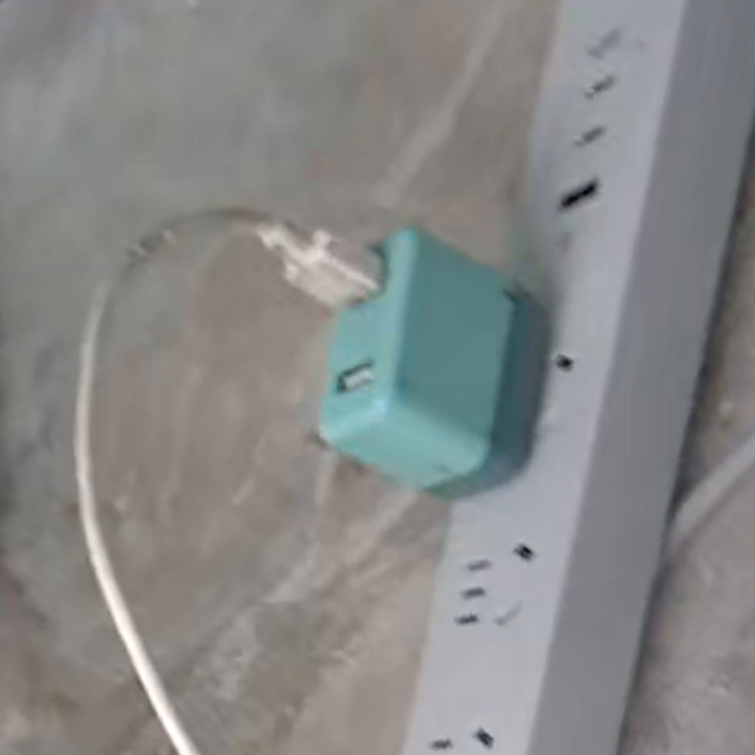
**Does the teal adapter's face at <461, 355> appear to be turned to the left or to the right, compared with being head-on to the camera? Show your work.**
Normal (right, down, forward): x=0.66, y=-0.28, z=-0.70
Result: right

